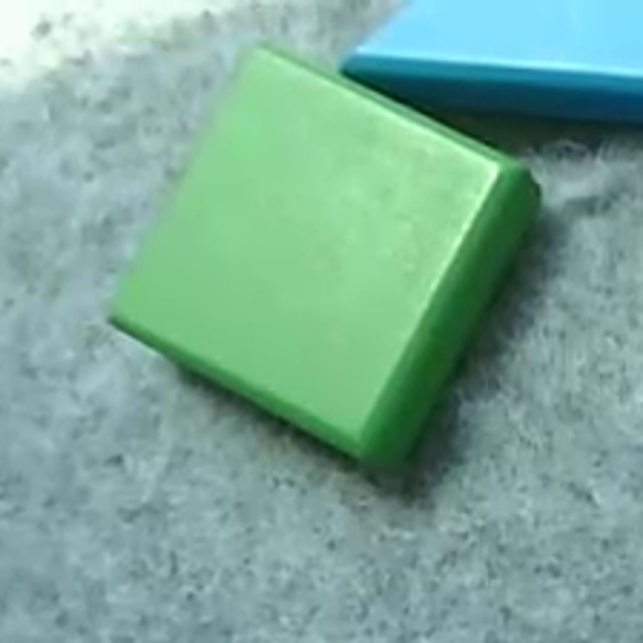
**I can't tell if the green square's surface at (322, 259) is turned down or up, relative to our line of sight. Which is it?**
Up.

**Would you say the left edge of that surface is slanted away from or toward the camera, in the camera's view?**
Away.

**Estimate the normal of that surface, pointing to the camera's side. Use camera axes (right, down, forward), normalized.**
(-0.46, -0.29, -0.84)

